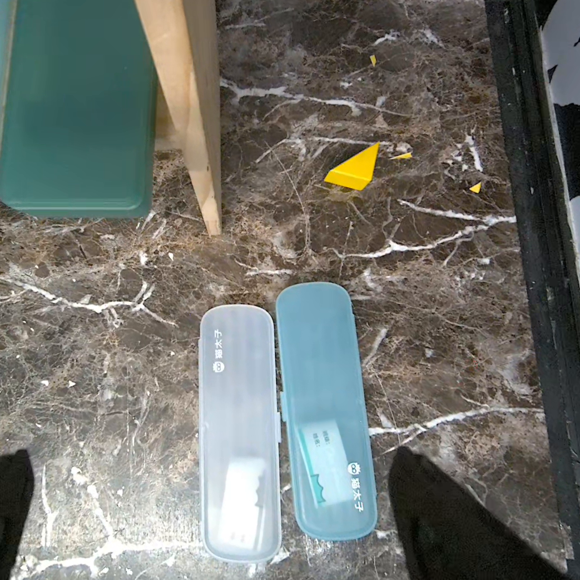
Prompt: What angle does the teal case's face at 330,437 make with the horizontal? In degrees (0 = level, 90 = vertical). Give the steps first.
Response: Normal (right, down, forward): x=0.14, y=-0.08, z=-0.99
Up: x=0.14, y=-0.09, z=-0.99
Result: 0 degrees

